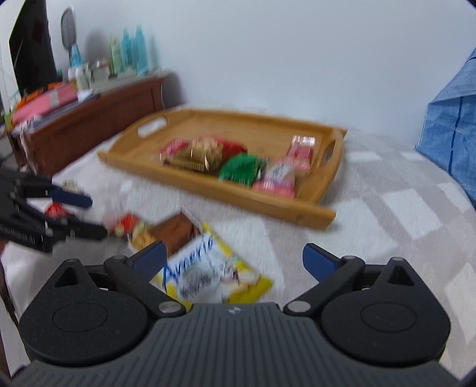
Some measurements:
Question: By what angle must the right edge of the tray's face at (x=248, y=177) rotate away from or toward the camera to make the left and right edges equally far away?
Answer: turn it 2 degrees toward the camera

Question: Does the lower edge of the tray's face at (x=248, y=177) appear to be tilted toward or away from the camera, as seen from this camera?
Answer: toward the camera

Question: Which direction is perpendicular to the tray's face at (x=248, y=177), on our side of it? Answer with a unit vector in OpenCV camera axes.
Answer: x=-0.01, y=-0.84, z=-0.55

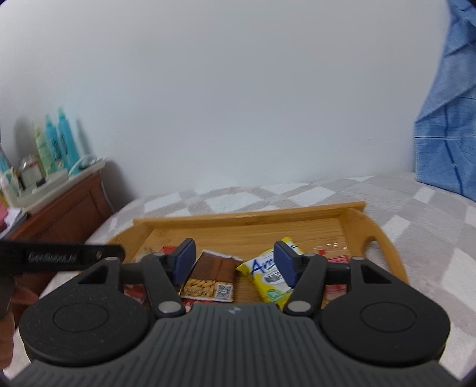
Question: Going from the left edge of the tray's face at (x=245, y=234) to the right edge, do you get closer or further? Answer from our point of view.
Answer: closer

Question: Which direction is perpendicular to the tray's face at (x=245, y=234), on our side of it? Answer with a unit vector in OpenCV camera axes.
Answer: x=-0.19, y=-0.87, z=-0.45

